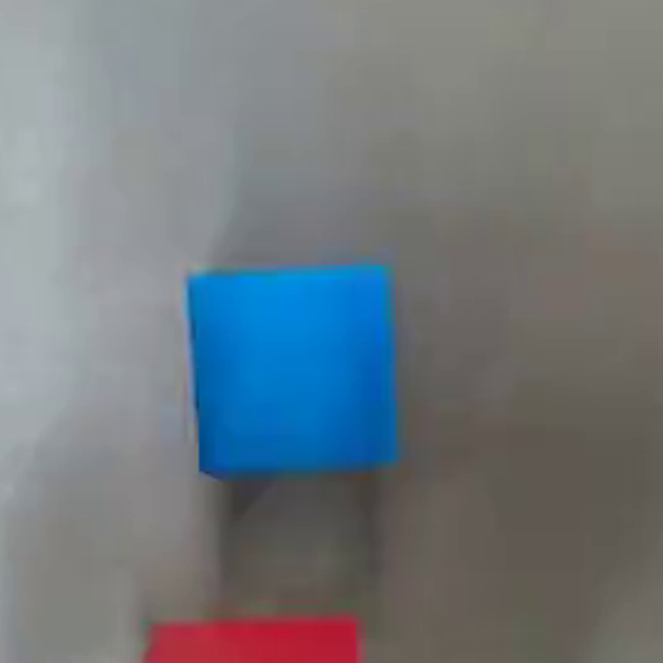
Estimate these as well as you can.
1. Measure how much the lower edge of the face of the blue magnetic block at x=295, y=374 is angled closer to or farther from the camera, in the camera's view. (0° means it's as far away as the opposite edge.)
4 degrees farther from the camera
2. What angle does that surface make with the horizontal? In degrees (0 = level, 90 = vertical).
2 degrees
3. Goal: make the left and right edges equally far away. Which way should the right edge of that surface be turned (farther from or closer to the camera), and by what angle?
Turn it 2 degrees closer to the camera
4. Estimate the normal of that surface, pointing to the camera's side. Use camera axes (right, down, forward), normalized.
x=0.07, y=0.02, z=-1.00
